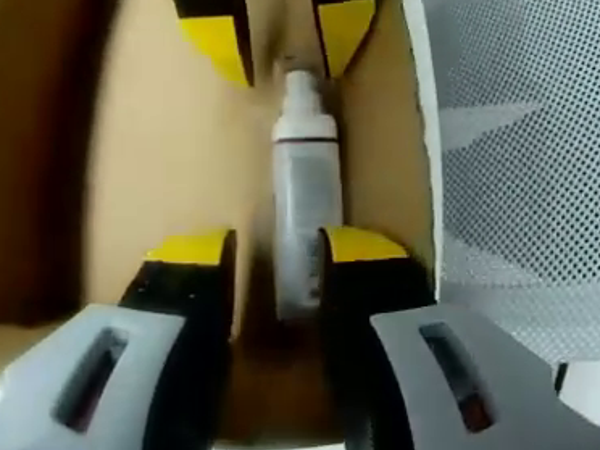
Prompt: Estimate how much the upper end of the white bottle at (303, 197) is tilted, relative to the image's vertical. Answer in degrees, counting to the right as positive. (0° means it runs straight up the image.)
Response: 2

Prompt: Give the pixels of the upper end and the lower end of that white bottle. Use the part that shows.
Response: (307, 68) and (296, 323)

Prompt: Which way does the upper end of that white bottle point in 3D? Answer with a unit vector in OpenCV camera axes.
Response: (0.04, -1.00, 0.02)

